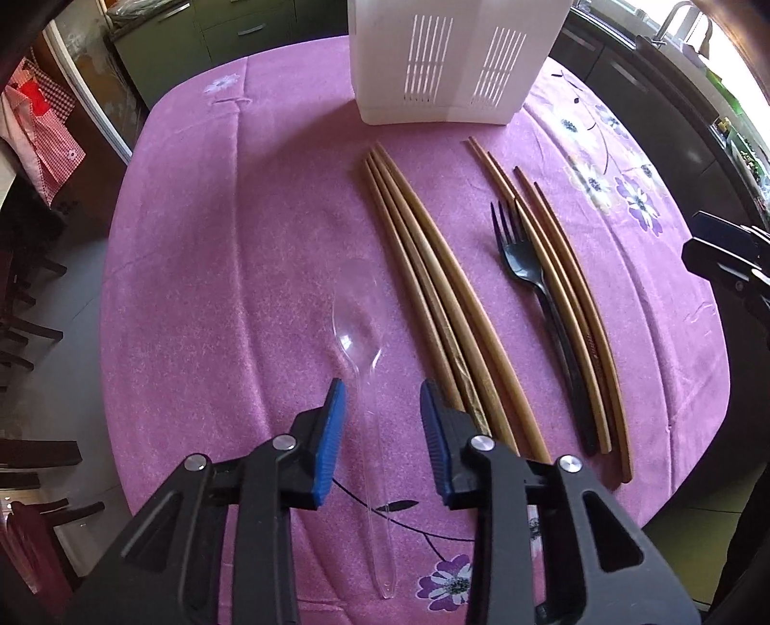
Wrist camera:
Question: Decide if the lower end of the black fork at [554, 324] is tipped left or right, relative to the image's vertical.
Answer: right

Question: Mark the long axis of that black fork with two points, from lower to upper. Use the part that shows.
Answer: [594, 454] and [492, 202]

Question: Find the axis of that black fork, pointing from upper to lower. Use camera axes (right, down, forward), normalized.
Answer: x=0.36, y=0.91, z=-0.21

